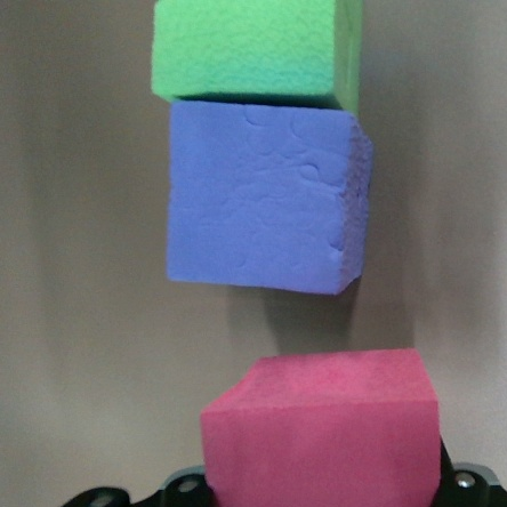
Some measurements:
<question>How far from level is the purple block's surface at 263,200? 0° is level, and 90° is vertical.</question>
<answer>6 degrees</answer>
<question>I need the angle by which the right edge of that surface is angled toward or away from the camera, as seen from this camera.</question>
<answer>Toward by 22 degrees</answer>
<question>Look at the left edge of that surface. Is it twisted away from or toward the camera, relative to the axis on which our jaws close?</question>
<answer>Away</answer>
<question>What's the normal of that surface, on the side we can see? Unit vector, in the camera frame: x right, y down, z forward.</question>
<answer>(-0.39, 0.05, -0.92)</answer>
